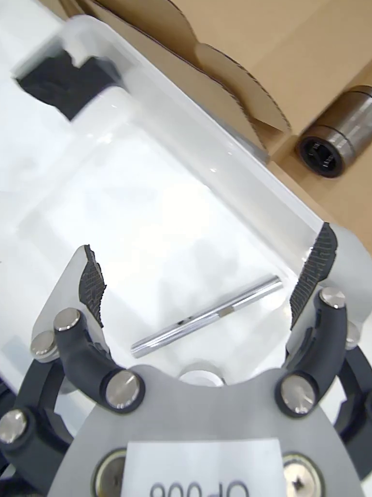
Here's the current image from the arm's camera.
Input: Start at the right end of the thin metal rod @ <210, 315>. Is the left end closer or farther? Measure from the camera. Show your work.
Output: Ends: left <130, 353>; right <281, 280>
Axis, right to left (right, down, forward): x=-0.89, y=0.43, z=0.13
Result: Farther
